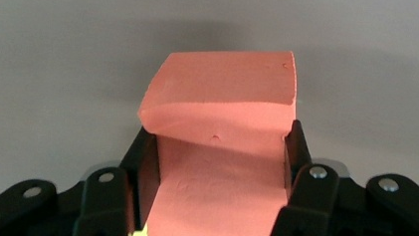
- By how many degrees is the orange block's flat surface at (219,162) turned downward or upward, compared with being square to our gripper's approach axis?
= 4 degrees down
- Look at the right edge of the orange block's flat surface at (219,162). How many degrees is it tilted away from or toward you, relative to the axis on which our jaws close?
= 3 degrees toward
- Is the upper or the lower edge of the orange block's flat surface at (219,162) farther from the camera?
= Lower
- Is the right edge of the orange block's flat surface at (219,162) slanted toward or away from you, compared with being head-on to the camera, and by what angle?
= 7 degrees toward
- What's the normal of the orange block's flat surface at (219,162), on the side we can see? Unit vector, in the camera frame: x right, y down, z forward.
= [-0.13, 0.46, -0.88]
